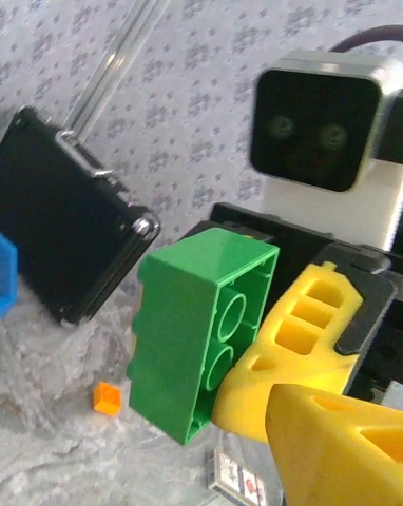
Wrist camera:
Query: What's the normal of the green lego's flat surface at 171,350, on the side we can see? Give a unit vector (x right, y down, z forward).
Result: (-0.47, 0.31, -0.83)
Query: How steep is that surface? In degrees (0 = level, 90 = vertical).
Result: 74°.
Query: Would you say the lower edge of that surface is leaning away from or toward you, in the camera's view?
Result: Away.
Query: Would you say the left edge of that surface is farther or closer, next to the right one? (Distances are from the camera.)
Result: Farther.
